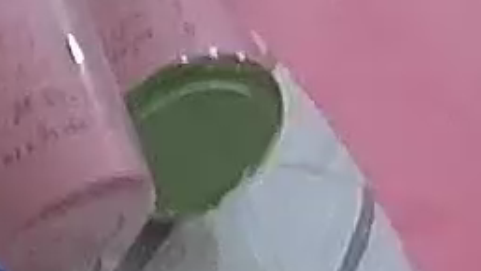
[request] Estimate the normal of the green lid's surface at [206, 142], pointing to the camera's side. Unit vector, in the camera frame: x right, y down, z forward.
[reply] (0.43, 0.67, -0.61)
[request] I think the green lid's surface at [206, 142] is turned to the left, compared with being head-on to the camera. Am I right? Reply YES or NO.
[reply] NO
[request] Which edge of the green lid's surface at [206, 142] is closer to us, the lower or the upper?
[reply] Upper.
